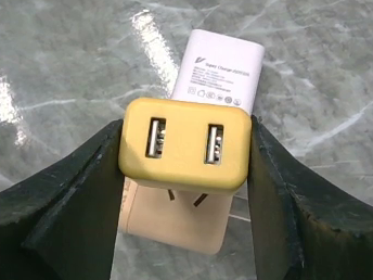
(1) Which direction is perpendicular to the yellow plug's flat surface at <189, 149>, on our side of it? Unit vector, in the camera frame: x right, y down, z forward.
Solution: (-0.05, -0.17, -0.98)
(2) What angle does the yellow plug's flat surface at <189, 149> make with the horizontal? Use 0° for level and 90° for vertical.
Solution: 2 degrees
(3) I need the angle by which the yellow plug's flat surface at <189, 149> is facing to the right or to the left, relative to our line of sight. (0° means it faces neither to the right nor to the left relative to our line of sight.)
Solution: to the left by 3 degrees
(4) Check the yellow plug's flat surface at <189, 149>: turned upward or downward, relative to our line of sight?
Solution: upward
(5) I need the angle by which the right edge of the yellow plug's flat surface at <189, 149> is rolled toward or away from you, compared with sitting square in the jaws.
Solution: toward me by 1 degree
